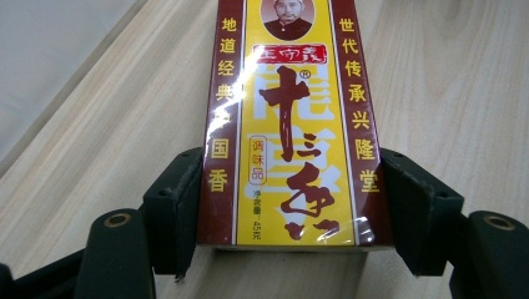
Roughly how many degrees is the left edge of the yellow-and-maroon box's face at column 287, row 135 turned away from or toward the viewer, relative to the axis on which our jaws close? 0 degrees
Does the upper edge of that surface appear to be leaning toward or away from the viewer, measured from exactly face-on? away
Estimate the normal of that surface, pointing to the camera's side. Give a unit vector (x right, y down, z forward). [-0.01, -0.34, -0.94]
